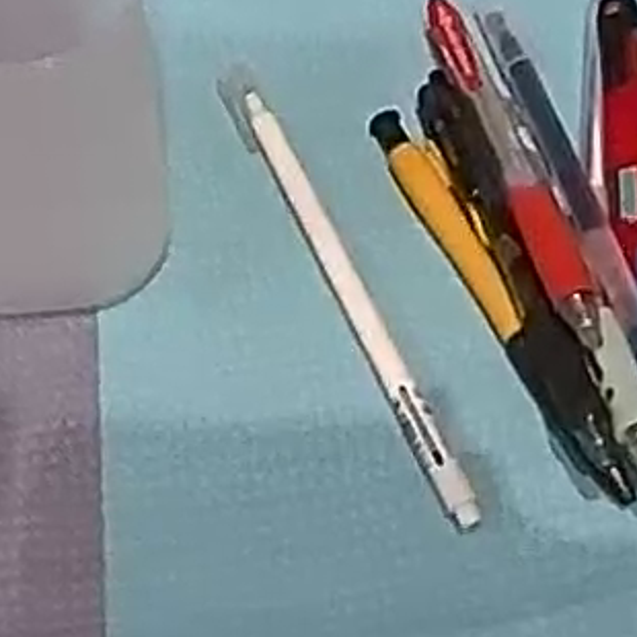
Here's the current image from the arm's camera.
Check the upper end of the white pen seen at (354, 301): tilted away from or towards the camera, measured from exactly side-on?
Away
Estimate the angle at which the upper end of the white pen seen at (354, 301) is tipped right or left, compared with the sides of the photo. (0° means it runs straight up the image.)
27 deg left
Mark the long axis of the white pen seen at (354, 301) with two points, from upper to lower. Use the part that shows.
(235, 70) and (473, 530)
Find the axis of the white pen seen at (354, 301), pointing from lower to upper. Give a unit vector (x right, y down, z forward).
[-0.38, -0.79, 0.48]
